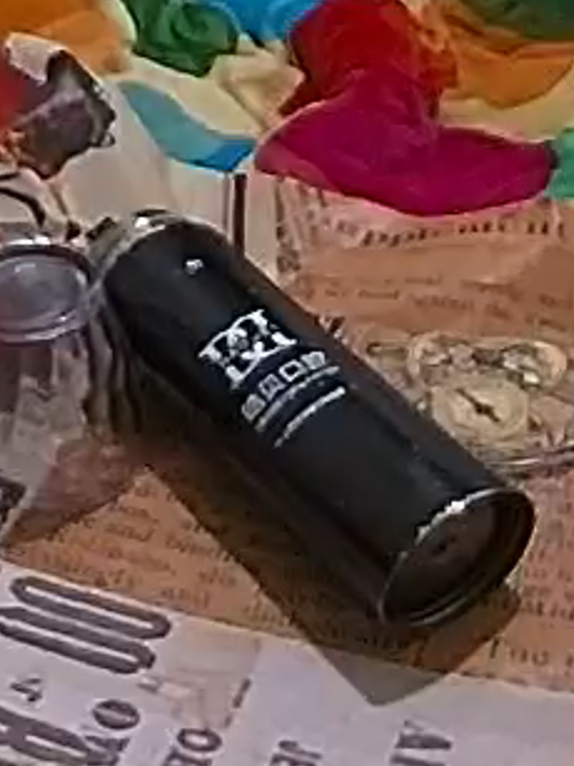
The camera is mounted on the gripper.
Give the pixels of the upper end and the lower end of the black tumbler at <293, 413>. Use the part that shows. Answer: <114, 218> and <480, 599>
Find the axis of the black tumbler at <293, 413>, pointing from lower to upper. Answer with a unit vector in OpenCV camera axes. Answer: x=-0.55, y=-0.60, z=0.58
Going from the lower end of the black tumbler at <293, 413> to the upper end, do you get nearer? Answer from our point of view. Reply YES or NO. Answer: NO
